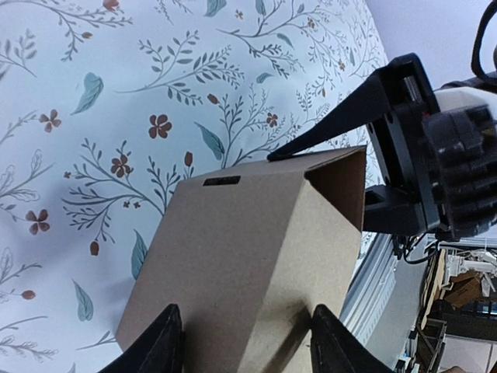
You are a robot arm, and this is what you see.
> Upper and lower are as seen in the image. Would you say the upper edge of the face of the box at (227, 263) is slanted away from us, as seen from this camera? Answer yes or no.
Yes
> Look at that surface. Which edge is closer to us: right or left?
Right
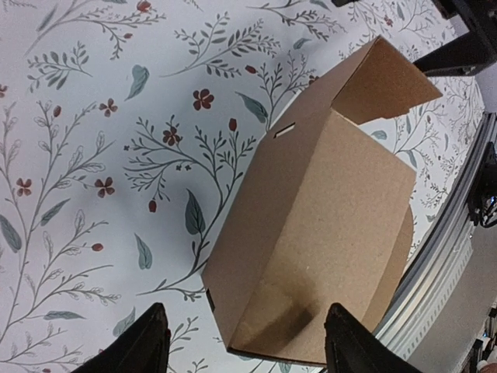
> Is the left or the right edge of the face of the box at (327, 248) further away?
Right
